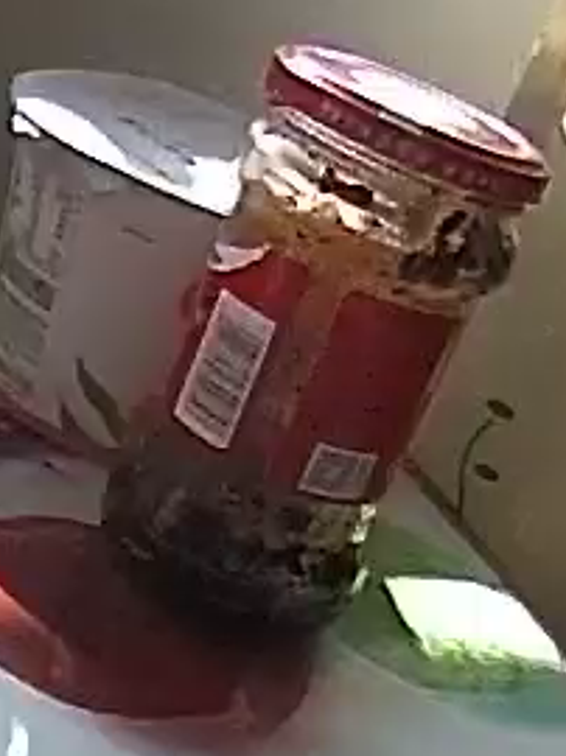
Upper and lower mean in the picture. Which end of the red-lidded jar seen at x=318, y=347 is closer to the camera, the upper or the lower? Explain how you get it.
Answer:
Ends: upper x=427, y=81; lower x=204, y=615
Axis, lower to upper (right, down, forward): [0.37, -0.87, -0.34]
Result: the upper end
